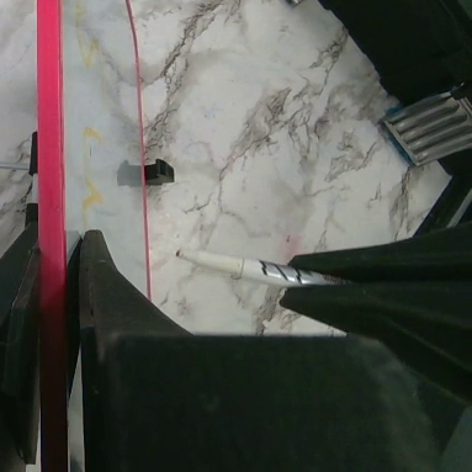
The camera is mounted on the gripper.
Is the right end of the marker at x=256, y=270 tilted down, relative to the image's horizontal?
Yes
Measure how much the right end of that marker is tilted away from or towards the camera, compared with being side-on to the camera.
Away by 4 degrees
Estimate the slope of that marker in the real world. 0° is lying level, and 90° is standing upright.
34 degrees
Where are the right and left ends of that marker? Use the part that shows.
x=345, y=286 and x=176, y=255
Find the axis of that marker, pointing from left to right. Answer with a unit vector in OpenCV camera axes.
(0.99, 0.15, 0.01)
